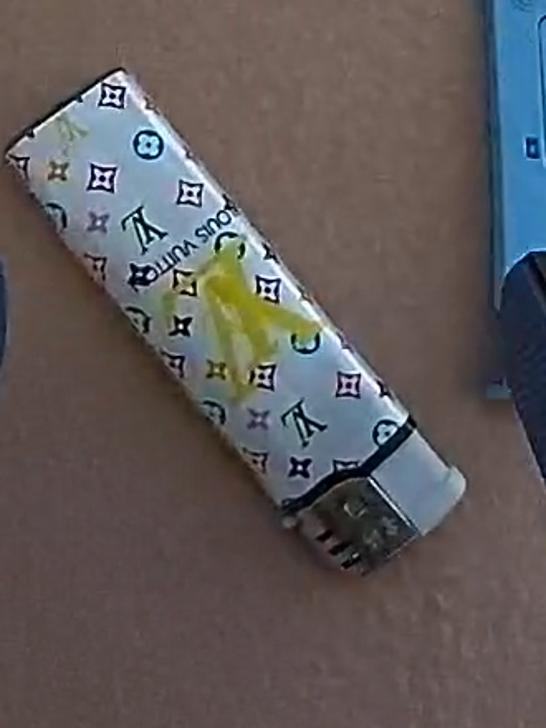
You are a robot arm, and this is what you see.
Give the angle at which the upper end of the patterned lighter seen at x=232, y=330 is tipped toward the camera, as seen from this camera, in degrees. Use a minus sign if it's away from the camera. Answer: 4
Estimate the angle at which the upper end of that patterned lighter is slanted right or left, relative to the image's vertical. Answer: left by 39°
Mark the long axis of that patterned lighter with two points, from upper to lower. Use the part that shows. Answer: x=60, y=107 and x=413, y=544
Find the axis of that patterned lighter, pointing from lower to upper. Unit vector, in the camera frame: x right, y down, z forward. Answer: x=-0.62, y=-0.78, z=-0.12
